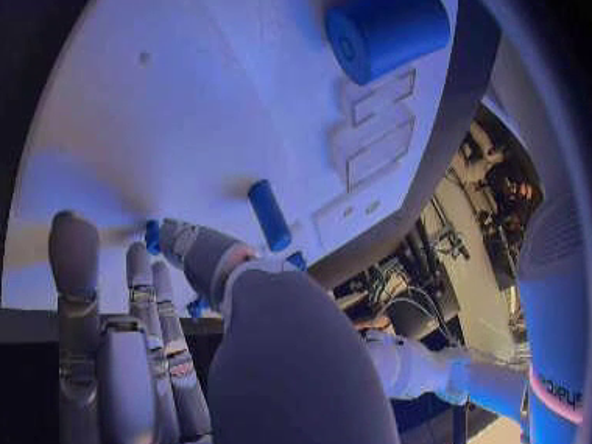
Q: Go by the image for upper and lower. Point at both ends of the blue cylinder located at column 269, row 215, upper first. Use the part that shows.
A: column 255, row 183 and column 283, row 248
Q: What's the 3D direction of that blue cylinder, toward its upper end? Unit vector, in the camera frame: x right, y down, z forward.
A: x=-0.44, y=-0.79, z=0.42
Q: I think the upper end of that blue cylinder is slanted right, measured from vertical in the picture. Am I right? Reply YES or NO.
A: NO
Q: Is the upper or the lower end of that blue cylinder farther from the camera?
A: upper
